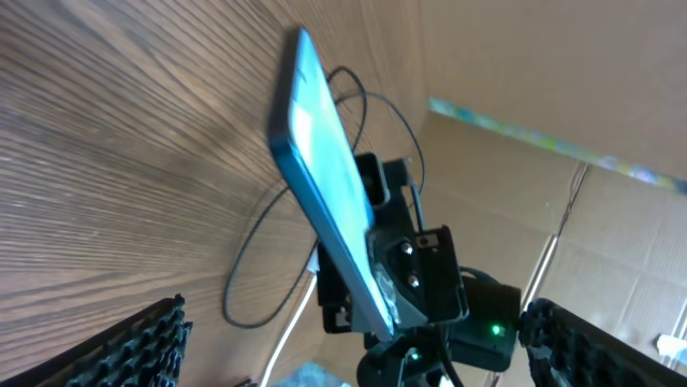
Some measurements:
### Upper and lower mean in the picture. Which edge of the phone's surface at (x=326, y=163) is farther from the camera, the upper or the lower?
Upper

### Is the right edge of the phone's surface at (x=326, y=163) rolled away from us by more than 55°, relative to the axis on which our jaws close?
Yes

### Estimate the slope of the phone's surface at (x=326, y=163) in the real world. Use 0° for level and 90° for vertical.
34°

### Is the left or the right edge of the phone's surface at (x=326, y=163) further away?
Right

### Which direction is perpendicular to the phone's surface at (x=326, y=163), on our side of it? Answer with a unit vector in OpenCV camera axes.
(0.96, -0.19, -0.21)

